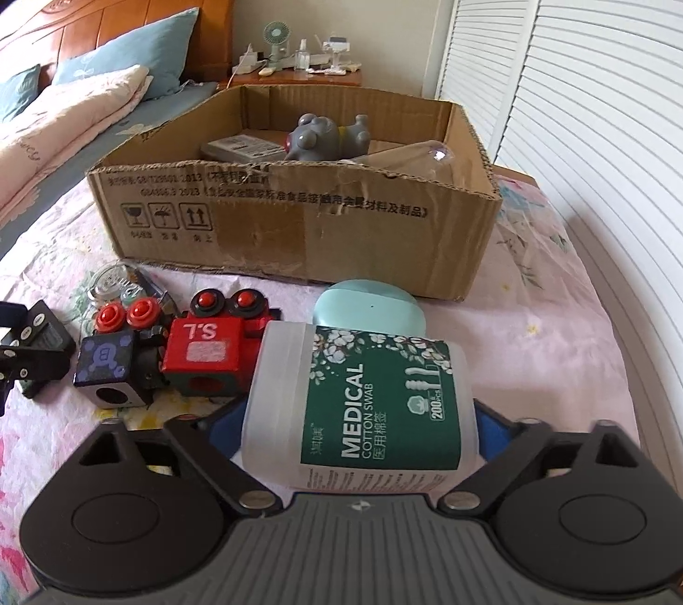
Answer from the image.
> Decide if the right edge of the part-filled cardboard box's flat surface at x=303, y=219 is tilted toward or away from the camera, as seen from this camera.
Toward
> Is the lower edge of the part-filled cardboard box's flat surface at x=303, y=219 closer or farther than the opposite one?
Farther
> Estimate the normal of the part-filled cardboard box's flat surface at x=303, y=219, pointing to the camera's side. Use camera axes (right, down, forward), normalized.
[-0.16, 0.70, -0.69]
